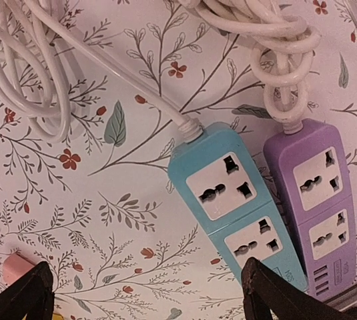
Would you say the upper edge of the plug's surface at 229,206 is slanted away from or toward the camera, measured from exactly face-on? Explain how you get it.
Normal (right, down, forward): x=-0.06, y=0.25, z=-0.97
Result: Toward the camera.
